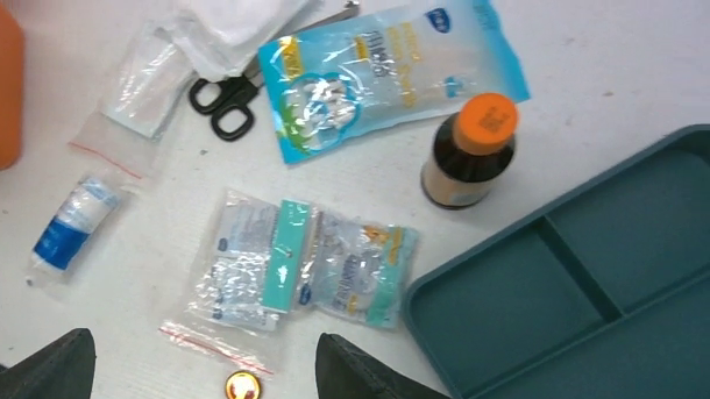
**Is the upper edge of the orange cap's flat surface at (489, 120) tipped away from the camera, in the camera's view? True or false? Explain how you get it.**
Normal (right, down, forward): [-0.02, -0.28, -0.96]
Result: true

